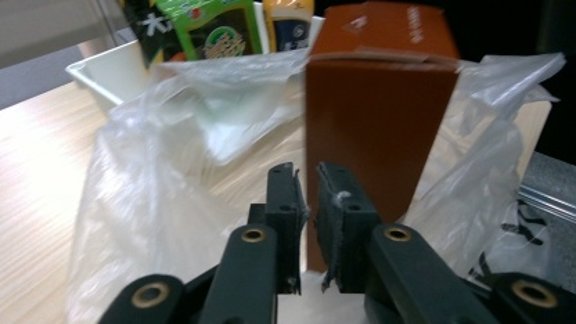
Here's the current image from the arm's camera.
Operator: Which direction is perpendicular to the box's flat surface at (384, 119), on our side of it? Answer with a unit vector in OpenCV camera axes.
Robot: [-0.31, 0.62, -0.72]
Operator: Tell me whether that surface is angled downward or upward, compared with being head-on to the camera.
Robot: Downward.
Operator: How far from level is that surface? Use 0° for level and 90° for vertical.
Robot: 86 deg.
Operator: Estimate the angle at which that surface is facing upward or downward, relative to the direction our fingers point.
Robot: 25 deg downward.
